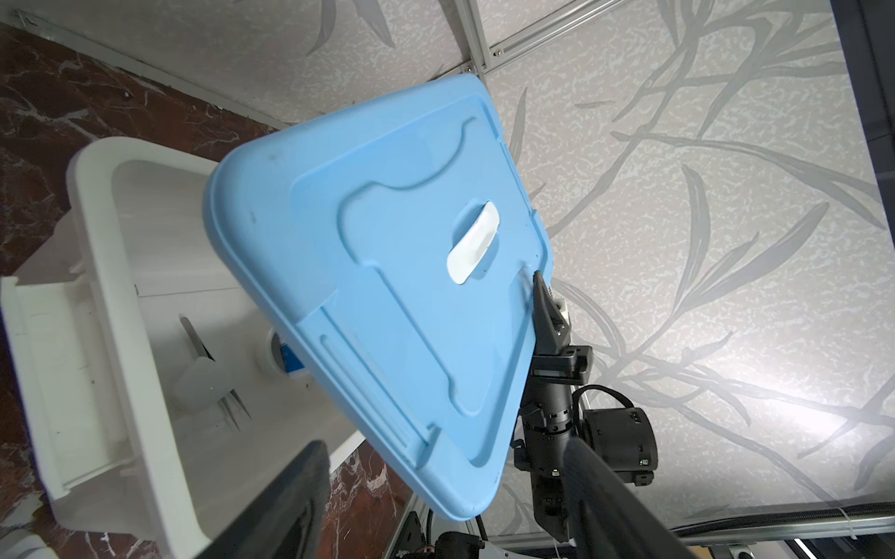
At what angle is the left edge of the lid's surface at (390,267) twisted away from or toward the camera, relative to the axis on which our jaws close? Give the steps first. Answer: Normal (right, down, forward): x=0.79, y=-0.20, z=-0.59
Line between the fingertips: x=1.00, y=0.00, z=0.02
Result: toward the camera by 51°
